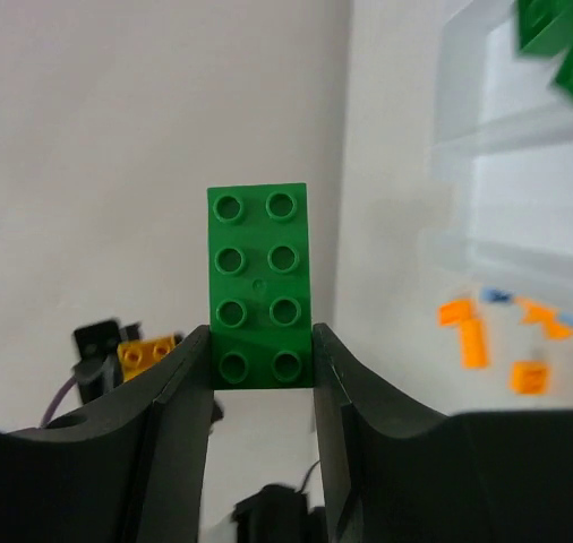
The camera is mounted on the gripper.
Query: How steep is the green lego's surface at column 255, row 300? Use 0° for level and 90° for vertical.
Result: 79°
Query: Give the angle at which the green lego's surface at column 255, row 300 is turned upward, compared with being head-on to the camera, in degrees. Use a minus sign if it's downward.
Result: -8
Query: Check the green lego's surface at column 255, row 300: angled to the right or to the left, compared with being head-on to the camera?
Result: left
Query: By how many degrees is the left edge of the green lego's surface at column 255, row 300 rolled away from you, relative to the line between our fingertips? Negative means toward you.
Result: 5
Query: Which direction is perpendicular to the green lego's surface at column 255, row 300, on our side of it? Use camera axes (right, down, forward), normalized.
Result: x=-0.08, y=0.07, z=-0.99
